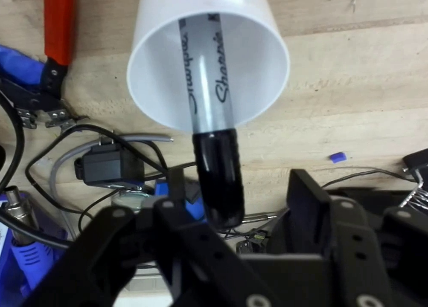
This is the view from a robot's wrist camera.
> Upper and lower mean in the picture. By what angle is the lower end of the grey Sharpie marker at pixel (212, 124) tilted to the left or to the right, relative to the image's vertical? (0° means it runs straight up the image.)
Right by 8°
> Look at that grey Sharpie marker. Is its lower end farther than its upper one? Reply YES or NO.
YES
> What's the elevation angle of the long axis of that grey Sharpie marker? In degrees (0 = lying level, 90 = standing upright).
37°
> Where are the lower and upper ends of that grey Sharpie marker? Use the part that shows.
(227, 228) and (197, 15)
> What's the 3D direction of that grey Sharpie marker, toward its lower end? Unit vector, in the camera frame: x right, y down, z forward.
x=0.13, y=0.93, z=0.34
